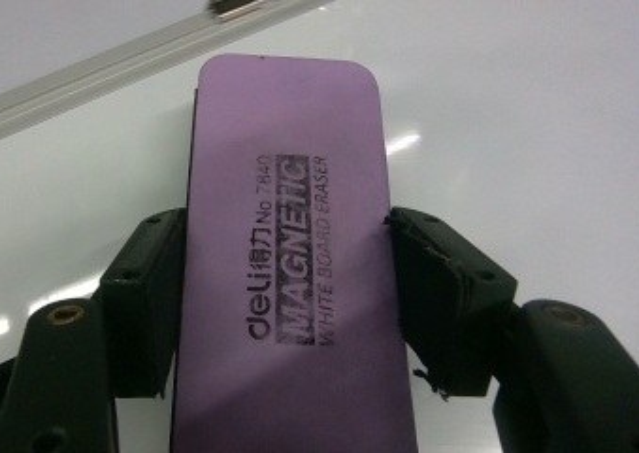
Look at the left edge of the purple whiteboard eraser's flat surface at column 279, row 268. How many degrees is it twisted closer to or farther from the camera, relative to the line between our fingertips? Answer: Closer to the camera by 3 degrees
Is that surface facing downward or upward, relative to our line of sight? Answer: Upward
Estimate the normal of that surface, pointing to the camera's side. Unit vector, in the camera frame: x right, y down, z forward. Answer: [0.21, -0.35, -0.91]
